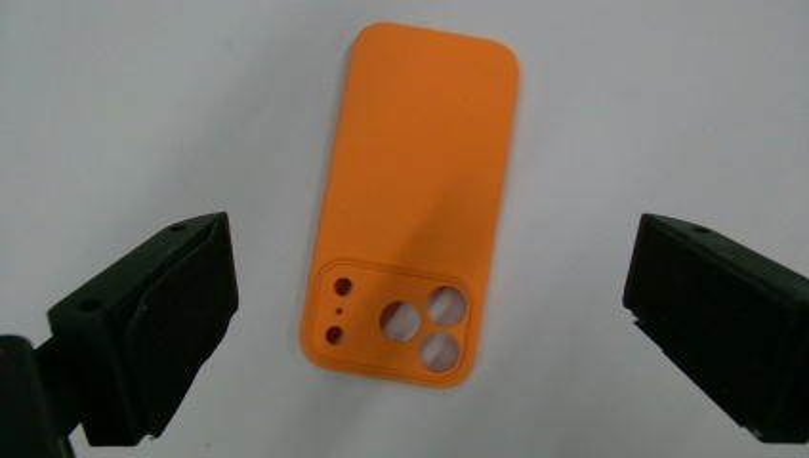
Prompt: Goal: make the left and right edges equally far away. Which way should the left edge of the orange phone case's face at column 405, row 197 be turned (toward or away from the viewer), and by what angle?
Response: Turn it away from the viewer by 2°

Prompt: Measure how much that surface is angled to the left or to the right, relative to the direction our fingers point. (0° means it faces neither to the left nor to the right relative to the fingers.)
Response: Right by 2°

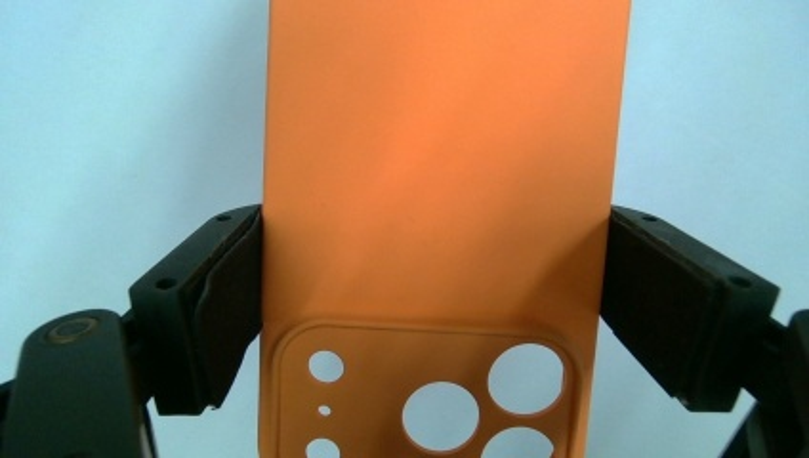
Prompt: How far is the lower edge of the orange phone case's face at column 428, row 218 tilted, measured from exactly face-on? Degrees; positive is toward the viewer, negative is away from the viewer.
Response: -3

